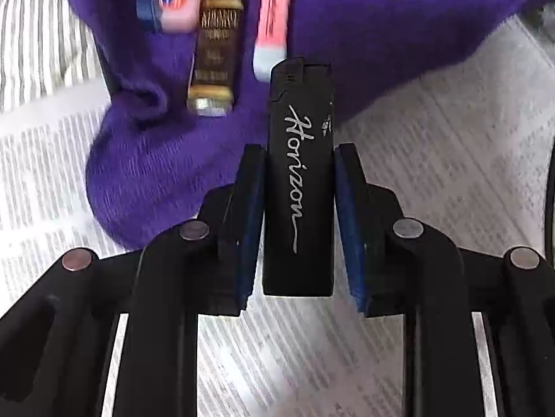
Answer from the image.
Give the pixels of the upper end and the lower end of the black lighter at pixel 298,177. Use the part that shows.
297,58 and 298,296
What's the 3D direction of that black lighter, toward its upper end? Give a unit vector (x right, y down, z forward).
[0.01, -1.00, 0.09]
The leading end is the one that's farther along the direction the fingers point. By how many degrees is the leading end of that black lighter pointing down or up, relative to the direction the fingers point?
Up by 47 degrees
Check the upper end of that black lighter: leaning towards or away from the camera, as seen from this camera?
Away from the camera
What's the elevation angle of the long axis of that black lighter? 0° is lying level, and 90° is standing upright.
6 degrees
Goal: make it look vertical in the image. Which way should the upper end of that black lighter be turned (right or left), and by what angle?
0 degrees
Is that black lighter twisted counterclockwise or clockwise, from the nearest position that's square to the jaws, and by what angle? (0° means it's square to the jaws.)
0 degrees
